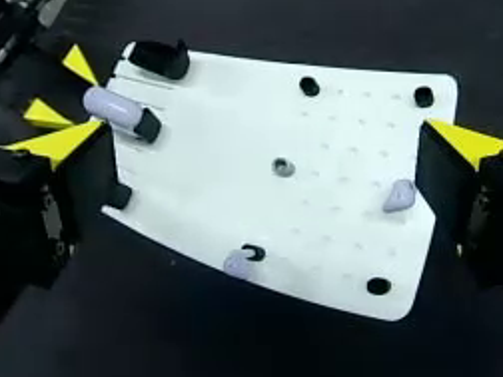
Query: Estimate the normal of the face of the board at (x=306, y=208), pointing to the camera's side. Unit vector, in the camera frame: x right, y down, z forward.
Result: [-0.41, -0.25, -0.88]
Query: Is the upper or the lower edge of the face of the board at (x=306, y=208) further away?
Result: Upper
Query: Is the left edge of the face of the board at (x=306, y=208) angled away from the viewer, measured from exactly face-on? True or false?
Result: True
